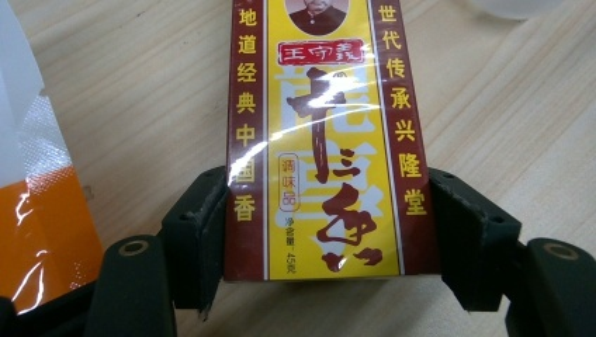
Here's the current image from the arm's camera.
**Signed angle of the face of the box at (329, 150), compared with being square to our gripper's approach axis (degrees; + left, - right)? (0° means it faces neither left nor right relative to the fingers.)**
0

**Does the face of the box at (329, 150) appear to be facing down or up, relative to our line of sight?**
Up.

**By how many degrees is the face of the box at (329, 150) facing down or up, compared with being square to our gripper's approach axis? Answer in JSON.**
{"direction": "up", "degrees": 36}

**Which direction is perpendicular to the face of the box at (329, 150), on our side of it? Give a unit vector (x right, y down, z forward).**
(0.00, -0.32, -0.95)

